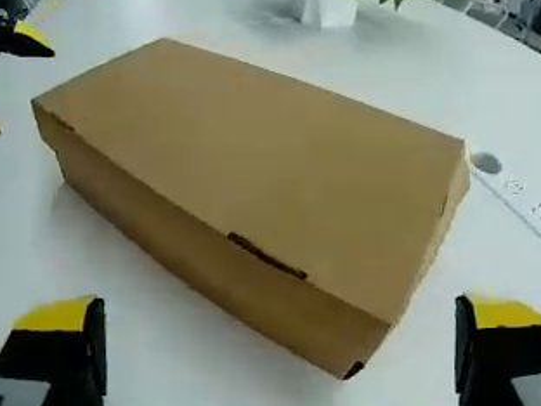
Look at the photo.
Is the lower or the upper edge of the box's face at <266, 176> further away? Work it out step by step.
Normal (right, down, forward): x=0.03, y=-0.70, z=-0.72
Result: the upper edge
